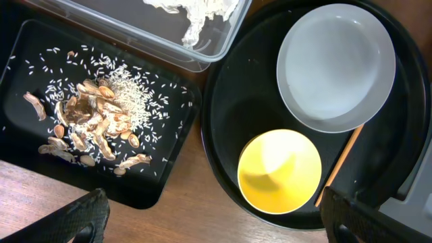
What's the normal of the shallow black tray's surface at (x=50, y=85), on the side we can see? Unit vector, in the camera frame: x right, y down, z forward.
(0.10, 0.10, -0.99)
